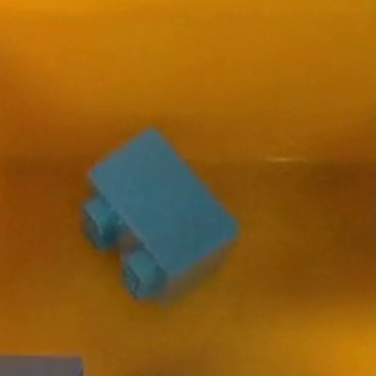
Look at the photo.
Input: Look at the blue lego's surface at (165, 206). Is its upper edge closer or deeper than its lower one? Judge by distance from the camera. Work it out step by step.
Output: Normal (right, down, forward): (0.08, -0.30, -0.95)
Result: Deeper
